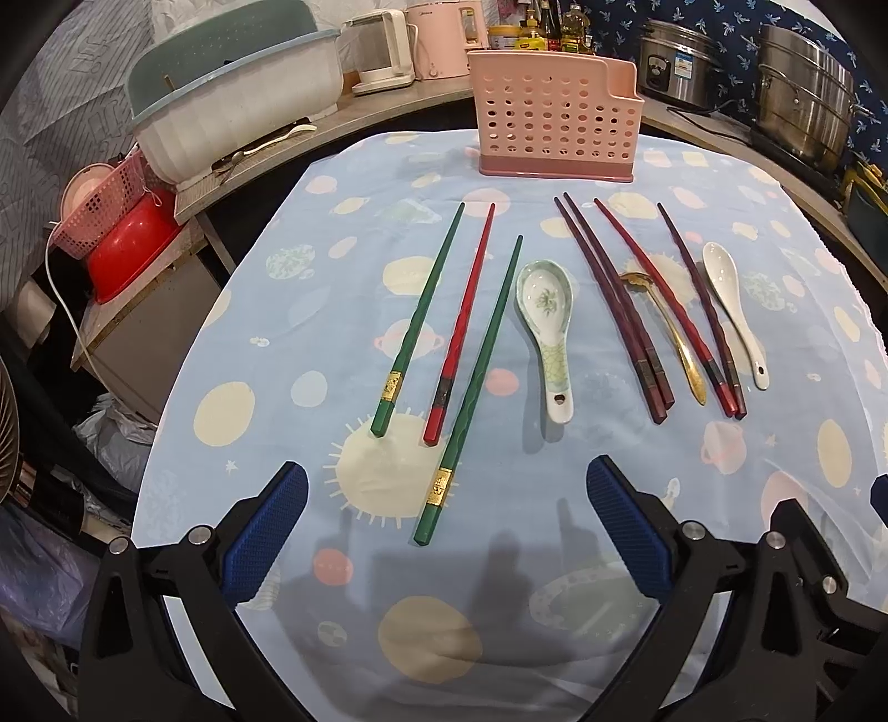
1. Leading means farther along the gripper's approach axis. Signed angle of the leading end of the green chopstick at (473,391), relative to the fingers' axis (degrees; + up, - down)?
42
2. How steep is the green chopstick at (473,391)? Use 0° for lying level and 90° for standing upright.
1 degree.
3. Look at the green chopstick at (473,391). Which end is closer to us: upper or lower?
Lower.
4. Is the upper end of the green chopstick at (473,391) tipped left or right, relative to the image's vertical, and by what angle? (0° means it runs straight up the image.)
Right by 18 degrees.
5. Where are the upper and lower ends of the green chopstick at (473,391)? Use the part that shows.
(521,235) and (419,544)
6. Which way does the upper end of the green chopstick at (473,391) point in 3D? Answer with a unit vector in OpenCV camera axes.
[0.32, -0.79, 0.52]
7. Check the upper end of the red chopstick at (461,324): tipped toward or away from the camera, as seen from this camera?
Away.
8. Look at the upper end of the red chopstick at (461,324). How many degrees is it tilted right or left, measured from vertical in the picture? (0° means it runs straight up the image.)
Right by 15 degrees.
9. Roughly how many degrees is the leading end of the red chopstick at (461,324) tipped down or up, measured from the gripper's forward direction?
Up by 41 degrees.
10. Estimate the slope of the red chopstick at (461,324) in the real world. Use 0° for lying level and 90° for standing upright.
0 degrees.
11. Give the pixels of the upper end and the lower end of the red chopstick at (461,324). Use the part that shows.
(493,203) and (429,445)
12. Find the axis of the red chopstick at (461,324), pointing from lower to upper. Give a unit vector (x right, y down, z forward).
[0.23, -0.81, 0.54]
